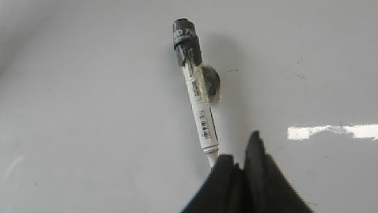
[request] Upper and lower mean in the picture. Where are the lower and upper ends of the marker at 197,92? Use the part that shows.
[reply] 214,166 and 180,18
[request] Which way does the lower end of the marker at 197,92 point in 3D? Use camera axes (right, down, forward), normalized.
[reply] x=0.22, y=0.97, z=-0.05
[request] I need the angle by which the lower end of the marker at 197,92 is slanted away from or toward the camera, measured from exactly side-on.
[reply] 5° toward the camera
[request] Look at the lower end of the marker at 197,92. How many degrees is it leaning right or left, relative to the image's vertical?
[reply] 13° right
